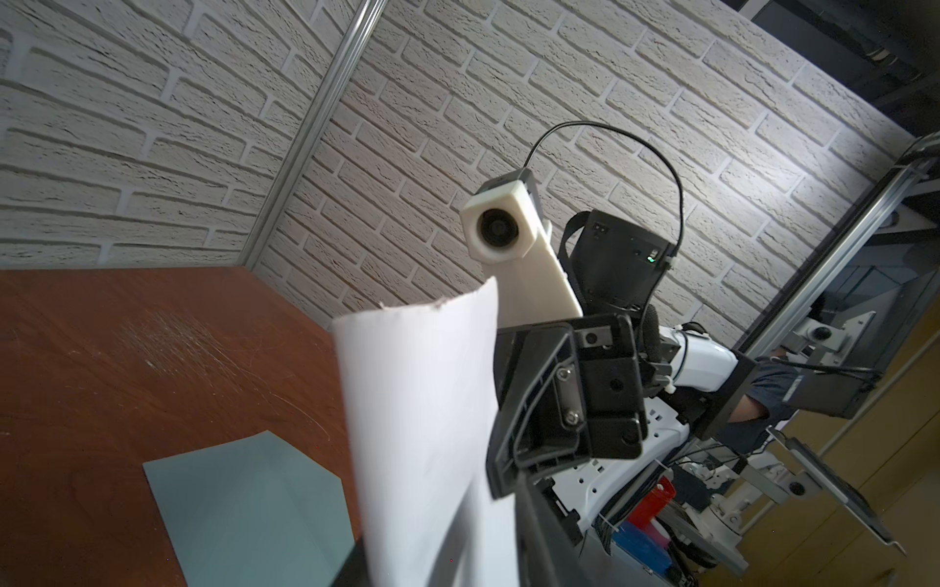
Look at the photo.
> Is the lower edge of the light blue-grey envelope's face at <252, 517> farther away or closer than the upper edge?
Closer.
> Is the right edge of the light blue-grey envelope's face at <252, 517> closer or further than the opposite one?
Further.
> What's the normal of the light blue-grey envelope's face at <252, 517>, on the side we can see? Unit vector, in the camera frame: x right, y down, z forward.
[0.56, -0.82, -0.14]
